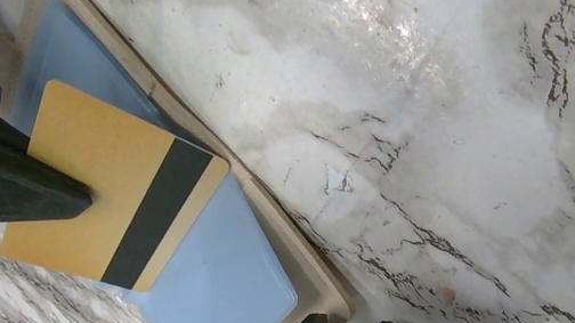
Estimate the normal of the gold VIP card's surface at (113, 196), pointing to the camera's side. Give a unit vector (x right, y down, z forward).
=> x=0.05, y=0.57, z=-0.82
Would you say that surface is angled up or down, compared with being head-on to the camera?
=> Down.
